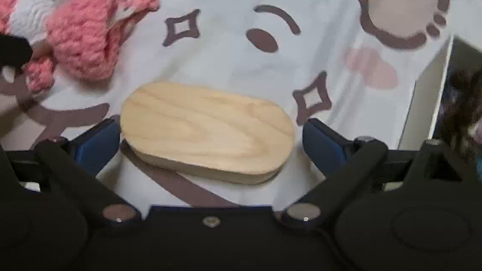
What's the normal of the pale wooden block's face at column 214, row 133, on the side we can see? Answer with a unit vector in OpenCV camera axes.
(-0.02, -0.25, -0.97)
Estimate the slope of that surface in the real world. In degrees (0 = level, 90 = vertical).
5 degrees
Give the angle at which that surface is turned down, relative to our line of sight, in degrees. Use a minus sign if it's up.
-15
